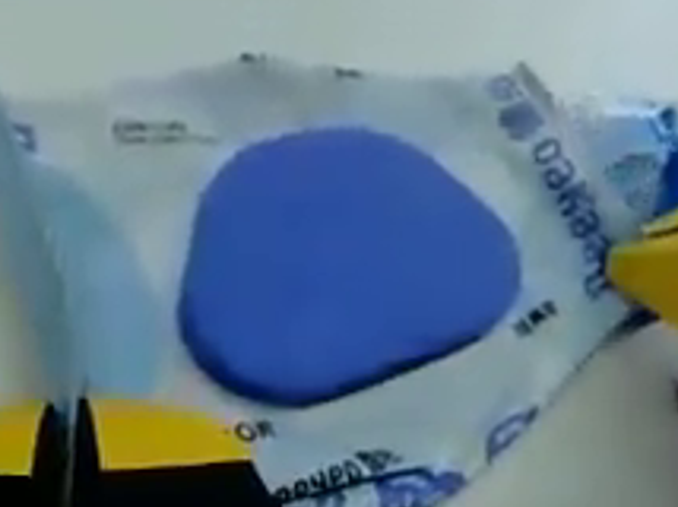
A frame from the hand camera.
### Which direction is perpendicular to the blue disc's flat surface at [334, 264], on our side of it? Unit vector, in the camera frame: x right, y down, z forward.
x=0.49, y=-0.44, z=-0.75

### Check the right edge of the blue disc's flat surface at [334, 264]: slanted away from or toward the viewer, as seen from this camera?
away

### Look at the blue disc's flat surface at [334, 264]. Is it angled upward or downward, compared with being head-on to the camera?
up

